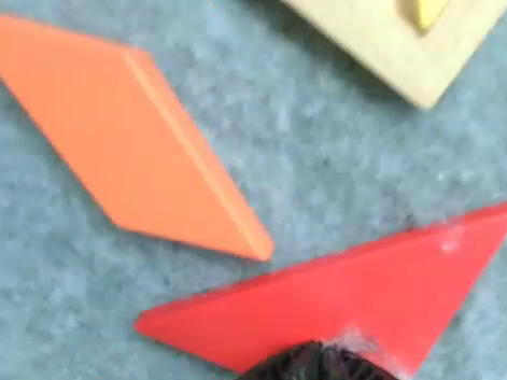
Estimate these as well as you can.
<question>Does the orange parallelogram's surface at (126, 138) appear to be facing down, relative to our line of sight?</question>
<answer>yes</answer>
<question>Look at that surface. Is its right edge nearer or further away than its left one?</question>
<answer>nearer</answer>
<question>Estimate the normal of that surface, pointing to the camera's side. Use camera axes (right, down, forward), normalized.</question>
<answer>x=-0.24, y=0.27, z=-0.93</answer>
